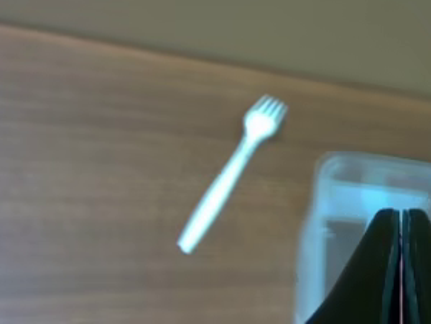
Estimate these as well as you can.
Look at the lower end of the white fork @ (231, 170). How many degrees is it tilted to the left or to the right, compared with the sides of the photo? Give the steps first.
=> Ends: lower (182, 251); upper (275, 98)
Result: 31 degrees left
